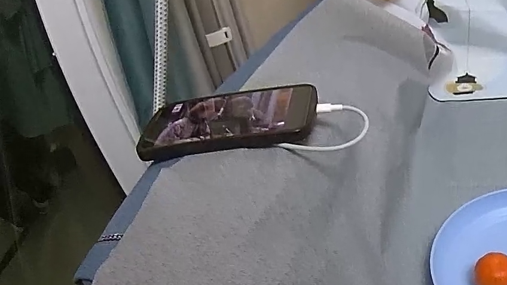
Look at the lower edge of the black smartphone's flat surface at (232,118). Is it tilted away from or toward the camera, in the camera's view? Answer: toward the camera
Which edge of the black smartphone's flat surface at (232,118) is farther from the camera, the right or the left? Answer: the left edge
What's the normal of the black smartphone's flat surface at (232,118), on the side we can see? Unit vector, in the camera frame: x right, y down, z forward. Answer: (-0.23, -0.80, -0.56)
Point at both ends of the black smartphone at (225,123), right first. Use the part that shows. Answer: (318,111) and (135,139)
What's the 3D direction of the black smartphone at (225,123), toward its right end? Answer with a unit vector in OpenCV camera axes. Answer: (0.96, -0.10, -0.25)
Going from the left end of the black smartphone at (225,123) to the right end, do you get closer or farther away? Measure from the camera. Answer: closer
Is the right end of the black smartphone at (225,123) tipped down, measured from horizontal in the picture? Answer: no
